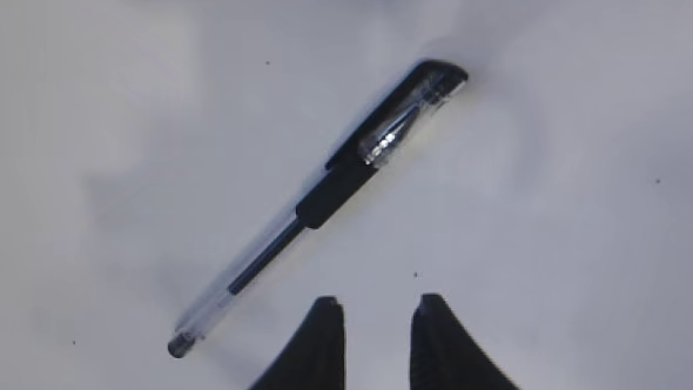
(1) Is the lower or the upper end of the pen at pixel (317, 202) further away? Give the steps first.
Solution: Ends: lower (170, 353); upper (454, 61)
Axis, upper to lower (right, down, forward): [-0.60, 0.60, 0.53]
Result: Lower.
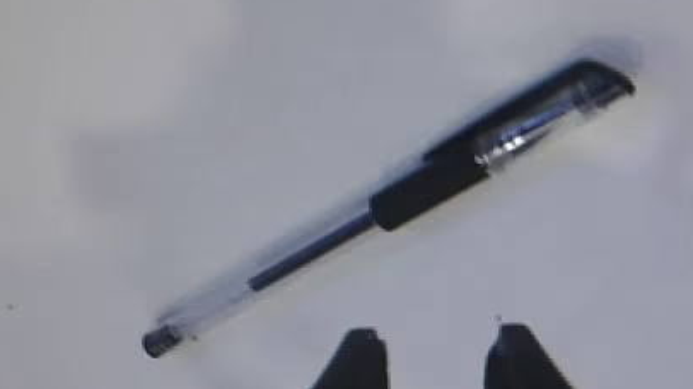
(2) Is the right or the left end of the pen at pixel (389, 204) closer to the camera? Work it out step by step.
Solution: Ends: left (144, 349); right (621, 65)
Axis, right to left (right, down, forward): [-0.72, 0.45, 0.53]
Result: Right.
